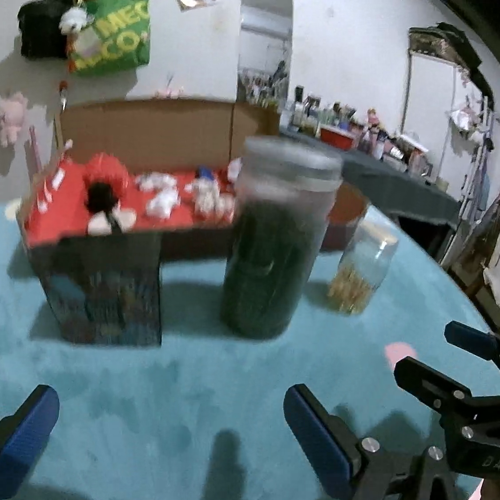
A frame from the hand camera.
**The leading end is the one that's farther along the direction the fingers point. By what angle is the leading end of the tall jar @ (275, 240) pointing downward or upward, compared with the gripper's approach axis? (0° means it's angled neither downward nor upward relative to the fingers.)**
Downward by 61 degrees.

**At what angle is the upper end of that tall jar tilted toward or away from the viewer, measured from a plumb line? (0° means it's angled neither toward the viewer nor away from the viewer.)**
0 degrees.

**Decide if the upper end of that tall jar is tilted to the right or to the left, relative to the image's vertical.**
To the right.

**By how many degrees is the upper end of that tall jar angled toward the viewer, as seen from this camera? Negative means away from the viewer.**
32

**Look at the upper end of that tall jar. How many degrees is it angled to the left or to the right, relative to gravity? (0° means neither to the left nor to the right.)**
To the left by 1 degree.

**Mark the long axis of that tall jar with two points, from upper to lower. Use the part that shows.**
(295, 141) and (246, 338)

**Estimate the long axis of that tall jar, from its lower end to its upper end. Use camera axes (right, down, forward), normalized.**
x=0.18, y=-0.84, z=-0.51

